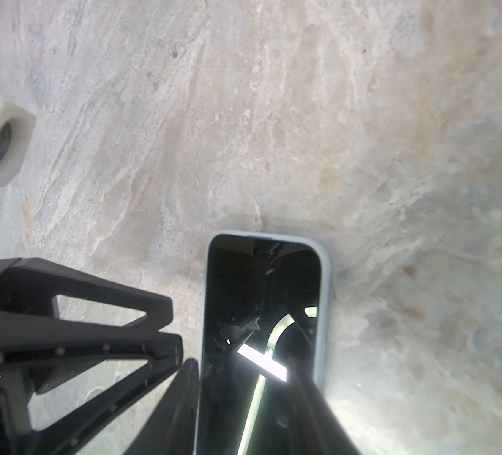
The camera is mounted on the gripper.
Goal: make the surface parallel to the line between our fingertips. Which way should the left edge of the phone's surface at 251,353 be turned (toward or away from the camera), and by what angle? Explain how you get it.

Normal (right, down, forward): [-0.44, 0.03, -0.90]
Line between the fingertips: [1.00, 0.00, 0.04]
Result: Turn it 29° toward the camera

